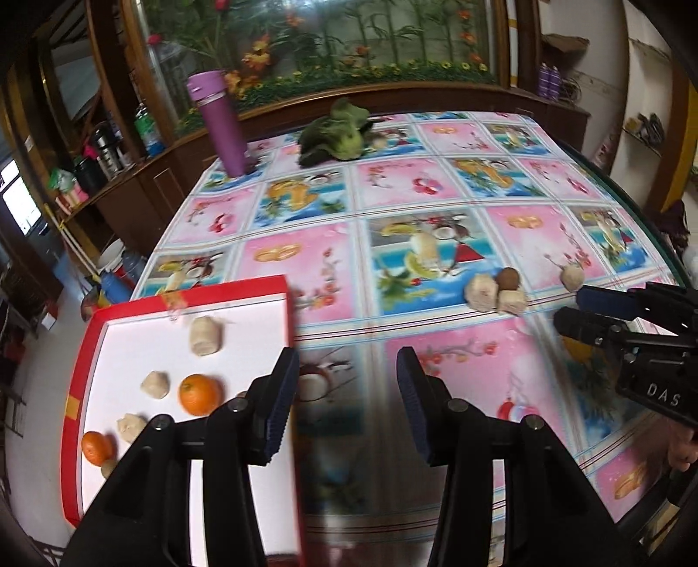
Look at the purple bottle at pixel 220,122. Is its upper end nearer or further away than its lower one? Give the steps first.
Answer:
Ends: upper 202,71; lower 242,174
Axis, lower to upper (right, down, forward): [-0.15, -0.62, -0.77]
Result: nearer
